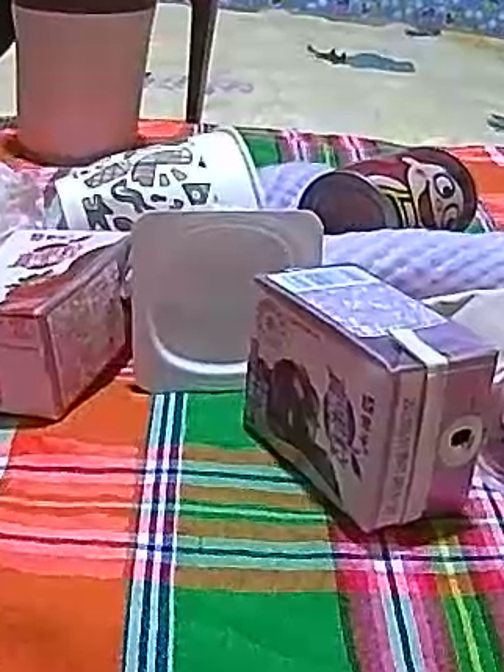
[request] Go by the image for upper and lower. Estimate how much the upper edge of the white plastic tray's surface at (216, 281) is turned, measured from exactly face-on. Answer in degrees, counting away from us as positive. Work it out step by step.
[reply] Normal (right, down, forward): (0.23, 0.21, -0.95)
Result: -9
